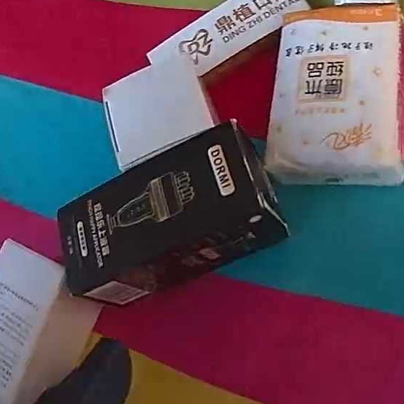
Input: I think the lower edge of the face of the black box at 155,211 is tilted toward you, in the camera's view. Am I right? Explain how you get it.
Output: Normal (right, down, forward): (-0.37, -0.23, -0.90)
Result: yes
